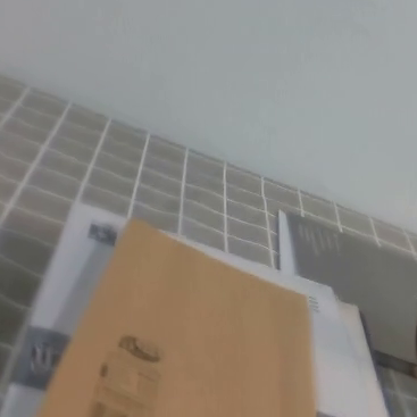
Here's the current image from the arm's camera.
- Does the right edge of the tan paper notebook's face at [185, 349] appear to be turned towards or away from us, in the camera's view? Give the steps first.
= Normal (right, down, forward): (0.40, -0.80, -0.44)
Result: away from us
